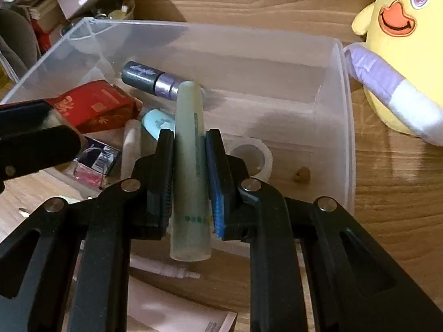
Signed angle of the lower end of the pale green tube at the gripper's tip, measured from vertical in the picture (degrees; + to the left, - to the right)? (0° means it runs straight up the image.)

0

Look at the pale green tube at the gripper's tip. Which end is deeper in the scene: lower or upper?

Upper

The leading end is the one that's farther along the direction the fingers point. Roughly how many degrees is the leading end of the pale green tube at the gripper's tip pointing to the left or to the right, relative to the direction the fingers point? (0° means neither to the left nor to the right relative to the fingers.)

Right by 1°

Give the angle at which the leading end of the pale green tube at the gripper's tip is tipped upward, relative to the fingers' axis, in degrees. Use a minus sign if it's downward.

27

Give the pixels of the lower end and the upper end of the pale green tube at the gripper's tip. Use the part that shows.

(189, 261) and (189, 81)

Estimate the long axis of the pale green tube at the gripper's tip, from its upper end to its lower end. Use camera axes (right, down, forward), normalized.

[0.08, 0.89, -0.45]

